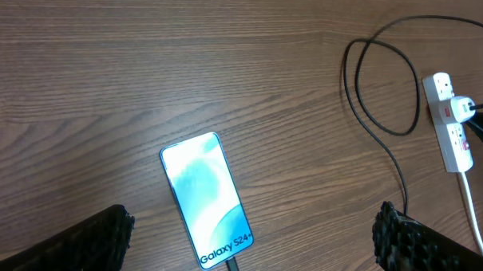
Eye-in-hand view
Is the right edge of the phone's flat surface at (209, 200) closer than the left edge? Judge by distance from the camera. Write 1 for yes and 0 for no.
0

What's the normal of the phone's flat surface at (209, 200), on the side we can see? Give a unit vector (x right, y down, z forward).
(0.33, -0.10, -0.94)

